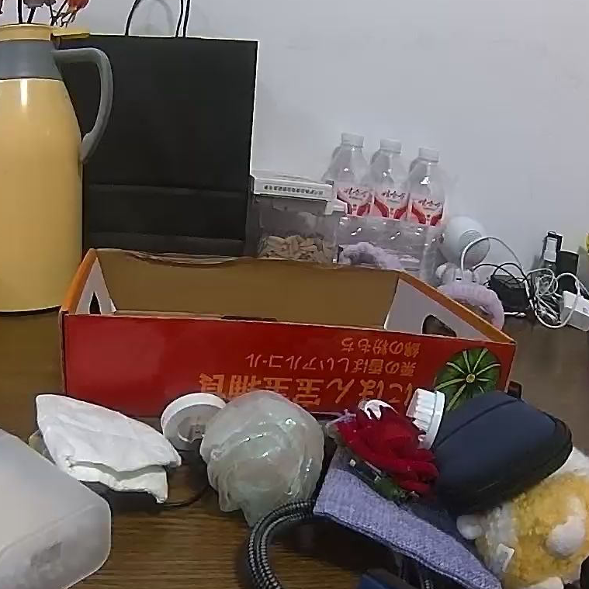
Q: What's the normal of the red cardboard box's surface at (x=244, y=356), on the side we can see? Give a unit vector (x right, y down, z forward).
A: [0.24, 0.29, -0.93]
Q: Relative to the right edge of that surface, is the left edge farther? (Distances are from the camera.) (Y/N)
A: N
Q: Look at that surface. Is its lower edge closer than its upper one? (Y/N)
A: N
